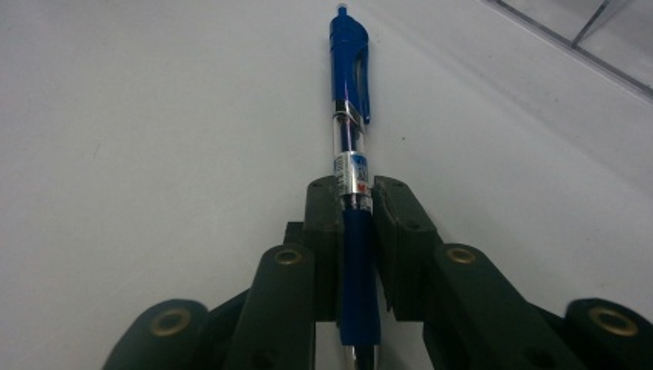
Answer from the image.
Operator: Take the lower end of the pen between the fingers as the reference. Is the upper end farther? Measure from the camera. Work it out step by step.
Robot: Ends: upper (346, 4); lower (362, 369)
Axis, lower to upper (right, down, forward): x=-0.01, y=-0.92, z=0.38
Result: Yep
